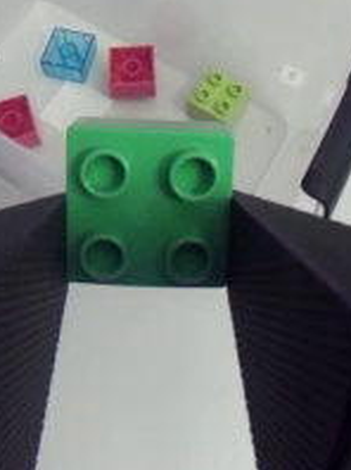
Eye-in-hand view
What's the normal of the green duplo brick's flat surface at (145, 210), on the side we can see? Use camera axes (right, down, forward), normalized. x=0.03, y=0.32, z=-0.95
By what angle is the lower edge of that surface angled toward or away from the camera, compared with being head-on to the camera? Away by 16°
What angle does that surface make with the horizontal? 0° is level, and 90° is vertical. 33°
